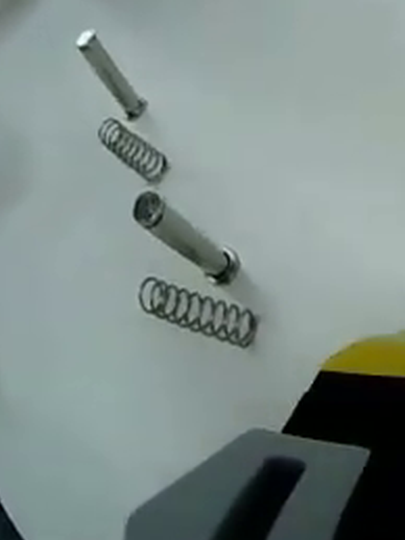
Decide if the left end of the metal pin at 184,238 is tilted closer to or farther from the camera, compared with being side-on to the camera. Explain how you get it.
Ends: left 136,199; right 235,275
Axis, right to left (right, down, forward): x=-0.48, y=-0.29, z=-0.83
Result: closer to the camera
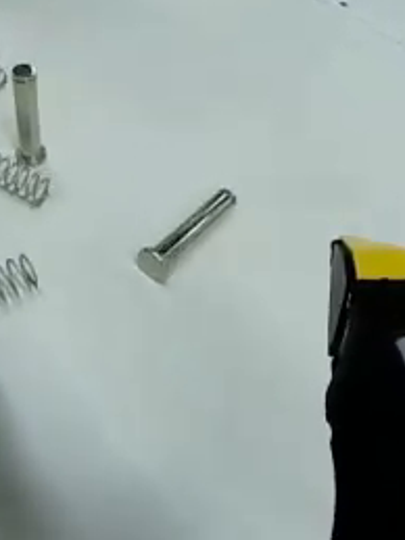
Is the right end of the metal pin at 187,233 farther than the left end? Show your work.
Ends: right 230,192; left 143,272
Axis, left to right (right, down, forward): x=0.59, y=-0.63, z=0.51
Result: yes
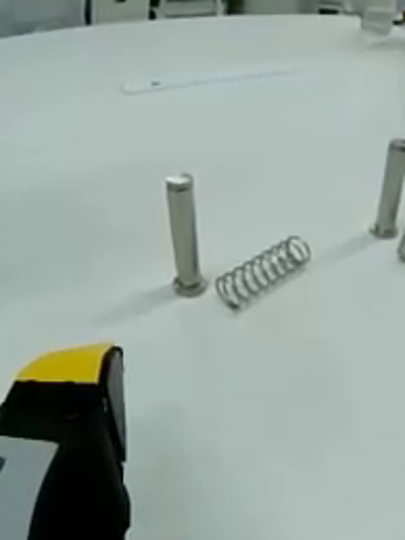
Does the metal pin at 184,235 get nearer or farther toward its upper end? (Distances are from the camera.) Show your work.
Ends: upper 179,175; lower 191,295
Axis, lower to upper (right, down, forward): x=-0.06, y=-0.77, z=-0.63
Result: nearer
